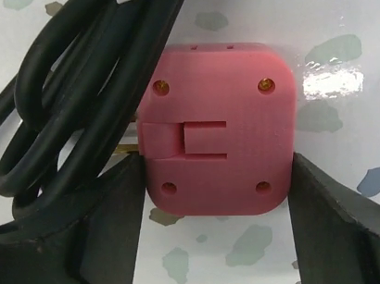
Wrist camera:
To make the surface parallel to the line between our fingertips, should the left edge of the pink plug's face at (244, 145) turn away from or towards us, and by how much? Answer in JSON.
{"turn": "towards", "degrees": 1}
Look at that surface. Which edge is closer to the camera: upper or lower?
the upper edge
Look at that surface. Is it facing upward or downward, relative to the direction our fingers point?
up
